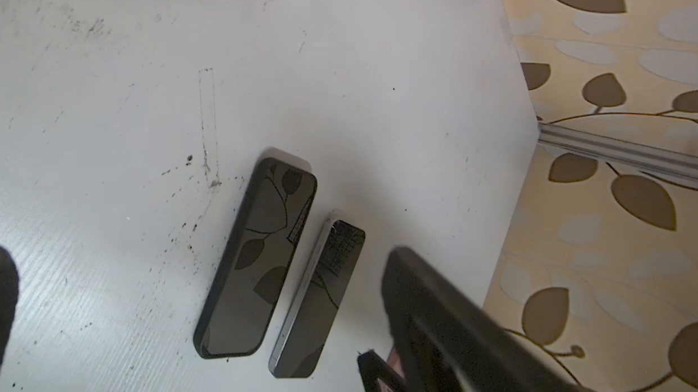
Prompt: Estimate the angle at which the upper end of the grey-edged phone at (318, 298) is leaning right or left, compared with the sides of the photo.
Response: Right by 22 deg

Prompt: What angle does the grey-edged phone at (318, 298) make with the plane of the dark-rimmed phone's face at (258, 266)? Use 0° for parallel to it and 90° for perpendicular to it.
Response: 1 deg

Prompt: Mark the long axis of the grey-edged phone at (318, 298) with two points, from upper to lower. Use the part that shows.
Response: (349, 221) and (283, 384)

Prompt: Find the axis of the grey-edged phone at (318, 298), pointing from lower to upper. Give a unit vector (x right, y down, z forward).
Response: x=0.43, y=-0.90, z=0.02

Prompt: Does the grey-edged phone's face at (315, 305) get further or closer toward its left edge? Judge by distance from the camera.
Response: Closer

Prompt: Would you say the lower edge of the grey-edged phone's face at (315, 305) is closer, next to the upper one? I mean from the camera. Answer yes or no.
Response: No

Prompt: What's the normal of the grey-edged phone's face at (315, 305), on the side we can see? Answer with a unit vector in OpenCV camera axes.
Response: x=0.78, y=0.36, z=-0.51

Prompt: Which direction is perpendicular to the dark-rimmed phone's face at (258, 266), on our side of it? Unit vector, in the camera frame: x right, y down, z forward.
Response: x=0.80, y=0.35, z=-0.48

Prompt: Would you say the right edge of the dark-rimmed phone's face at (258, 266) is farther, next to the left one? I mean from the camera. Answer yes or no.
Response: Yes

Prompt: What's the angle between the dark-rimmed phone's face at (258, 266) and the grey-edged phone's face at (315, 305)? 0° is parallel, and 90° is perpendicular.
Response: 2 deg

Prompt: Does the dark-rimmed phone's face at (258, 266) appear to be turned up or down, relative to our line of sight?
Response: Down

